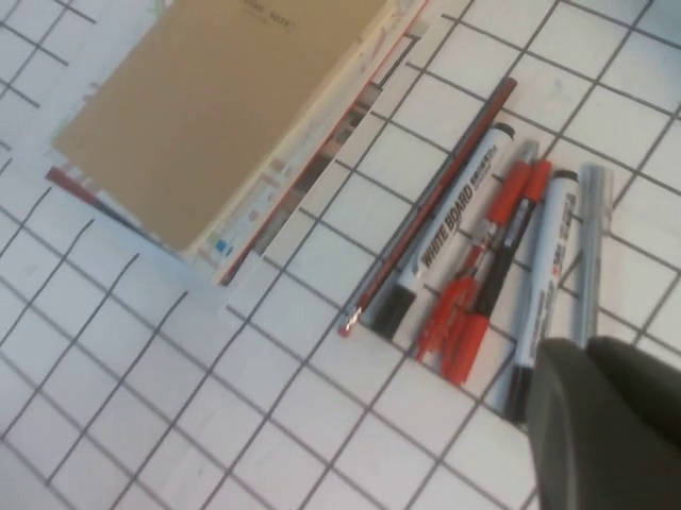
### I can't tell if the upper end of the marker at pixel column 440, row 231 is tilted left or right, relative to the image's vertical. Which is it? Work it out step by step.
Ends: upper column 504, row 123; lower column 379, row 334
Result: Right

